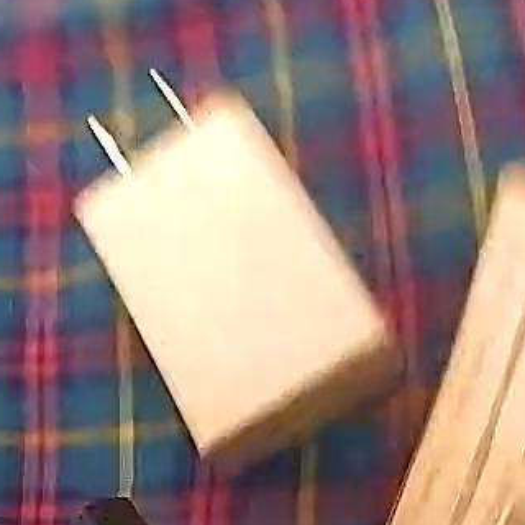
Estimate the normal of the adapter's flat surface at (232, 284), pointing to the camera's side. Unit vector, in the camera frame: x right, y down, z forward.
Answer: (-0.28, -0.28, -0.92)
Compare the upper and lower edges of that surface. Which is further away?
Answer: Upper
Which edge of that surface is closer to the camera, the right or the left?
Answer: Right
